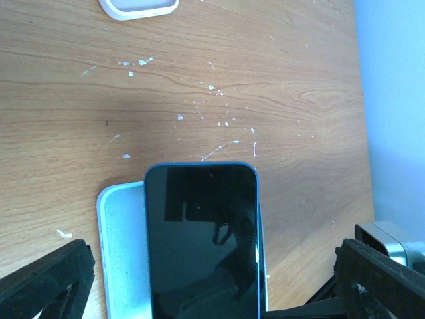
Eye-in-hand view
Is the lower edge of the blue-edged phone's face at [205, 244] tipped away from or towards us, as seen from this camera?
away

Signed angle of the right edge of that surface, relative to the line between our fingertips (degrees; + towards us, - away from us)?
-1

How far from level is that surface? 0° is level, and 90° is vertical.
42°

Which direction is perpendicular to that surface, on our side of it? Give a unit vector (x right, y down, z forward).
x=0.01, y=0.08, z=-1.00

